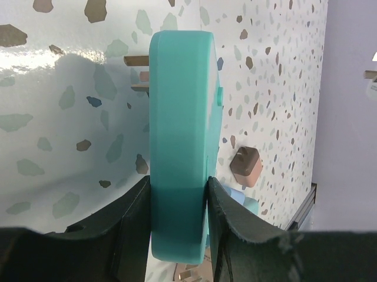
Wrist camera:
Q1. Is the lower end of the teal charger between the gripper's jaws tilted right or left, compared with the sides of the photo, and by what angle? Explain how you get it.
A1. Ends: lower x=177, y=264; upper x=187, y=30
Result: 3 degrees left

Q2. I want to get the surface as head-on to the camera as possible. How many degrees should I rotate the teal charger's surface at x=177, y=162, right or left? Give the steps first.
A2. Normal (right, down, forward): x=-0.01, y=0.18, z=-0.98
Result: turn it 3 degrees right

